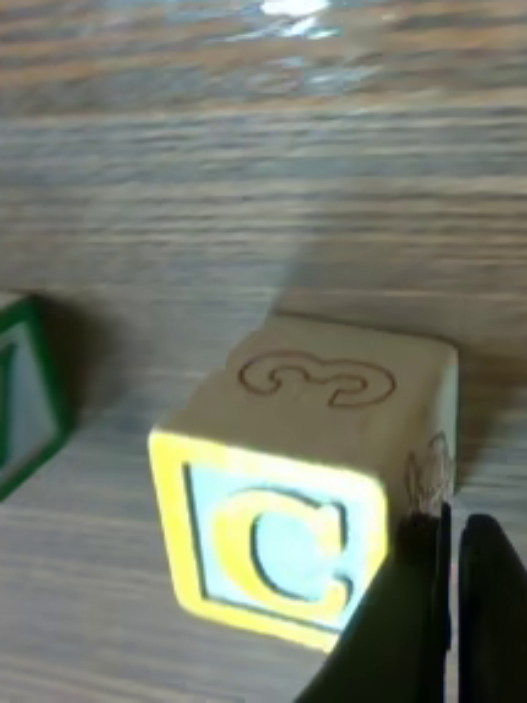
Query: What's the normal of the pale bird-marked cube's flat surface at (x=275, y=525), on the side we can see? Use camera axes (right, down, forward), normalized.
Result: x=-0.47, y=0.44, z=-0.76
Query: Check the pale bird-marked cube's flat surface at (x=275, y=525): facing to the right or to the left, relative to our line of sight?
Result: left
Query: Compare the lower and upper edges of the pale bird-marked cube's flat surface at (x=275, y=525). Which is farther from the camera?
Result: lower
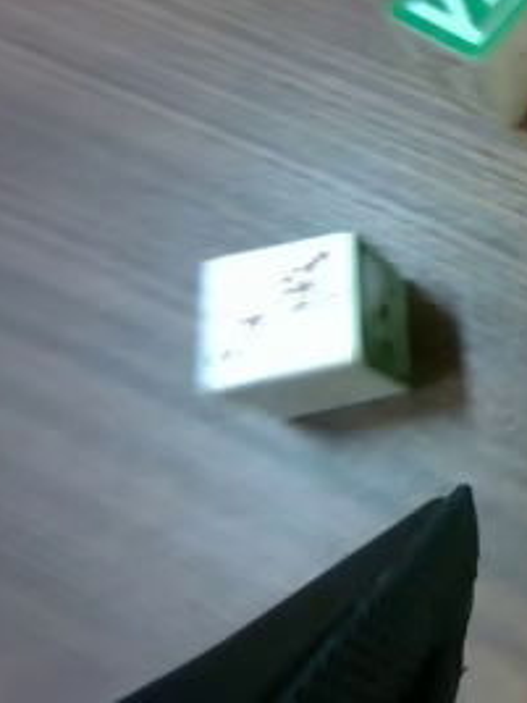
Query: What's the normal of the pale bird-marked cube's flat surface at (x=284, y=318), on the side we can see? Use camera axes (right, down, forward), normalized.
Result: x=-0.48, y=-0.25, z=-0.84
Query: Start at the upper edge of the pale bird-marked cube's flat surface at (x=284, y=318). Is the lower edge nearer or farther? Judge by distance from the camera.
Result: nearer
